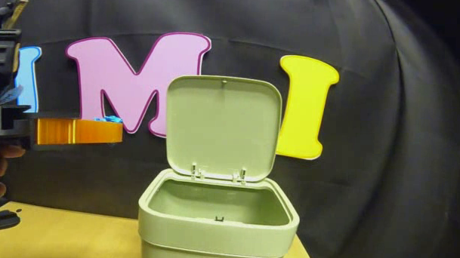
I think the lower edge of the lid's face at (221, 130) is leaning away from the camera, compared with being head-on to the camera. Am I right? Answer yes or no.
yes
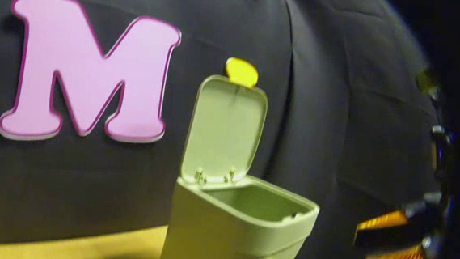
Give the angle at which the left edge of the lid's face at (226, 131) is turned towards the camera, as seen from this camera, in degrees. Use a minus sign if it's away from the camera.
47
